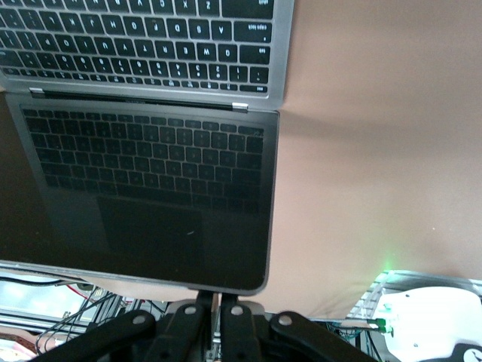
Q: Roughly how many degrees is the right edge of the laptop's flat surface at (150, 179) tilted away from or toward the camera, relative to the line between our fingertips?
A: Away from the camera by 1°.
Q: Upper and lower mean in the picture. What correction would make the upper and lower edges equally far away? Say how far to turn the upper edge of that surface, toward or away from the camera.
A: Turn it toward the camera by 45°.
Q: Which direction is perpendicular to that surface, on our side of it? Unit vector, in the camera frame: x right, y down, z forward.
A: (0.01, -0.69, -0.72)
